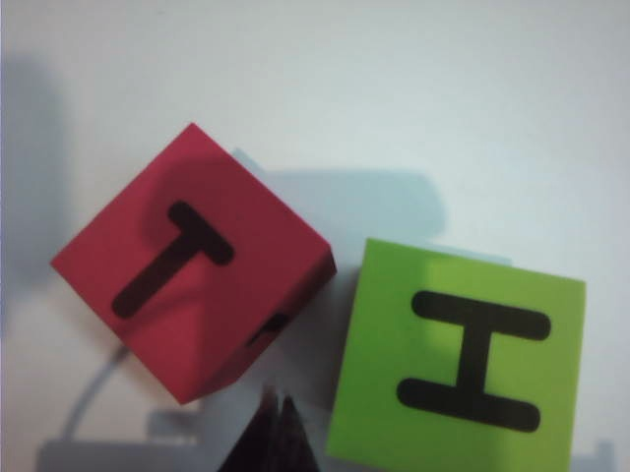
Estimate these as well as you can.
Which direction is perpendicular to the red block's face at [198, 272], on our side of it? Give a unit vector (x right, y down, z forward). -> x=-0.08, y=-0.22, z=-0.97
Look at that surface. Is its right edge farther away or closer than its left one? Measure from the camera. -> Closer.
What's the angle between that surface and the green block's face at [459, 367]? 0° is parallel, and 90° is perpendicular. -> 1°.
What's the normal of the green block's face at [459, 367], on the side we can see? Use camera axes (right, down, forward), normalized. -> x=-0.09, y=-0.20, z=-0.98
